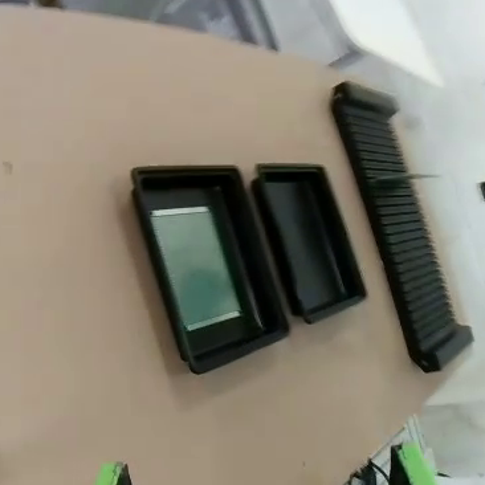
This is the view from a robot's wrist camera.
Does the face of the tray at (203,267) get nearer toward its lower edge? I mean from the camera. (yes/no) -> yes
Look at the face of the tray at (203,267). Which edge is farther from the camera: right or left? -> right
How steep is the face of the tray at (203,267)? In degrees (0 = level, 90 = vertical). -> 1°
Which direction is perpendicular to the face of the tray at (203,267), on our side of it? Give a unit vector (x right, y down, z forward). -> x=0.66, y=-0.30, z=-0.69
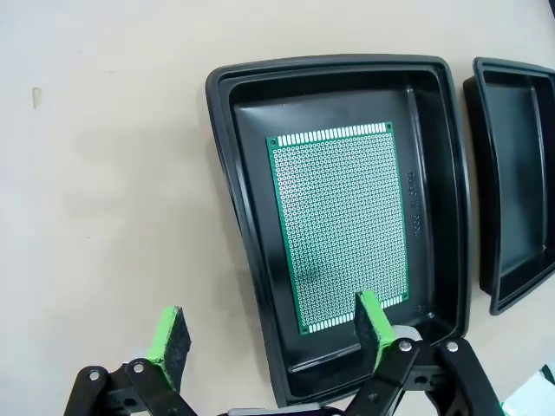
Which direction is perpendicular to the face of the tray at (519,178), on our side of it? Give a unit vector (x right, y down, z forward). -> x=0.20, y=0.11, z=-0.97
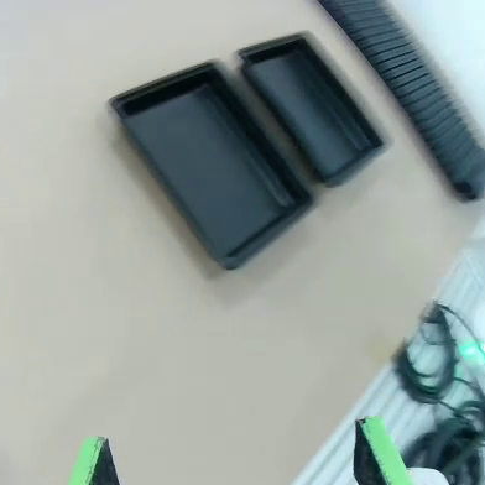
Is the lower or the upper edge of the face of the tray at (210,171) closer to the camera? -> lower
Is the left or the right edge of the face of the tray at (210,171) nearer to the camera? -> left
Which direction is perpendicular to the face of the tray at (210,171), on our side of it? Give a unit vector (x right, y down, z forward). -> x=0.48, y=-0.31, z=-0.82
